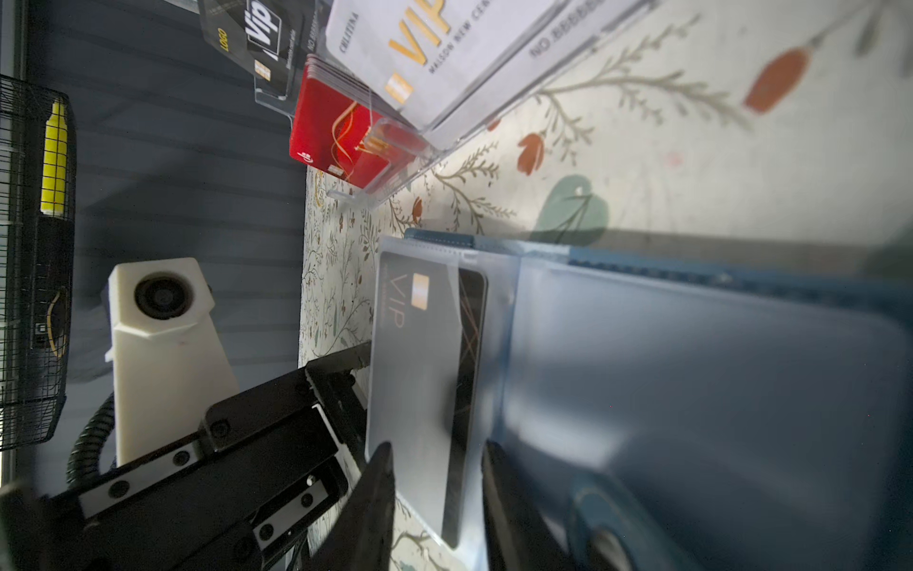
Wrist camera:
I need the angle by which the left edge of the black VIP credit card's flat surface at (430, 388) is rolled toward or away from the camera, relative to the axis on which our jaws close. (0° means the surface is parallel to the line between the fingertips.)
away from the camera by 47 deg
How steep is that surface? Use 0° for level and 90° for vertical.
14 deg
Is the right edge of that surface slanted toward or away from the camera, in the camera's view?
toward the camera
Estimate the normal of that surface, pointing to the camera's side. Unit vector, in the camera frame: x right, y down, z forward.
[-0.69, 0.02, -0.72]
